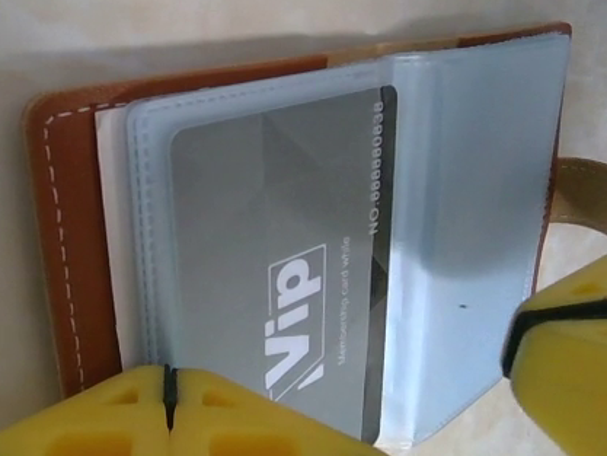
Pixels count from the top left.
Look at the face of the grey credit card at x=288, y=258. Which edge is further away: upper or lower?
The lower edge
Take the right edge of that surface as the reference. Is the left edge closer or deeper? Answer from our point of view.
Closer
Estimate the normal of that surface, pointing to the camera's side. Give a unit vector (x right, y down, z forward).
(0.70, 0.26, -0.66)
